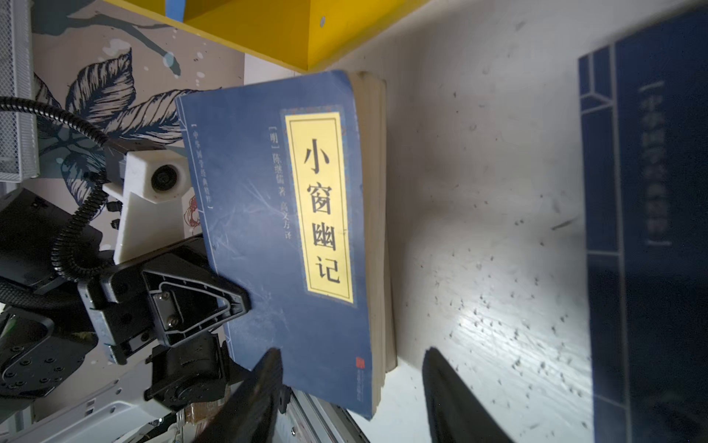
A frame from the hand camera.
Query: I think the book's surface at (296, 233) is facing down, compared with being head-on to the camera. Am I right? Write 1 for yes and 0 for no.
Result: 1
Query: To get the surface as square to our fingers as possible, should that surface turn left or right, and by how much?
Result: Turn it 26° right.
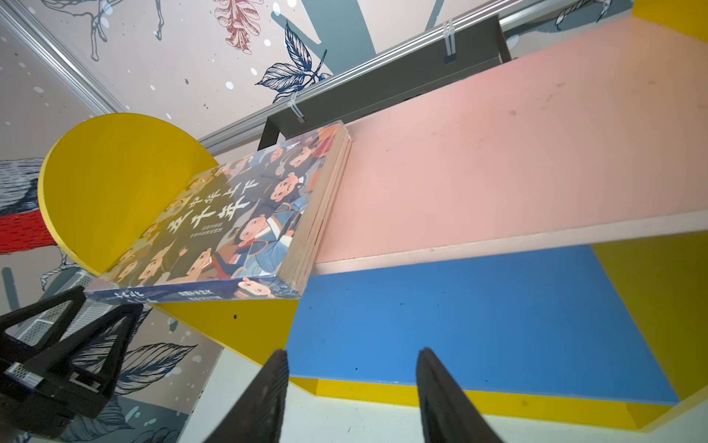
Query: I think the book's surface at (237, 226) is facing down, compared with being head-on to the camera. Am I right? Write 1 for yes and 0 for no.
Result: 0
